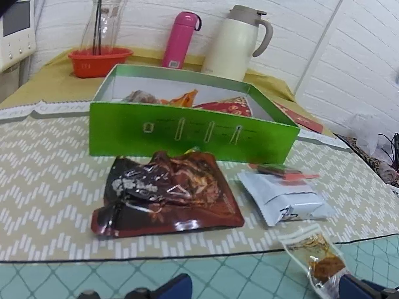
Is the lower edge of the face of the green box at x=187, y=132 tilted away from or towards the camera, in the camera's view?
Away from the camera
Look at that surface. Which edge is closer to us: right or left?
The left edge
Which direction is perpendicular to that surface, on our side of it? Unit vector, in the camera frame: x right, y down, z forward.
(0.18, 0.54, -0.82)
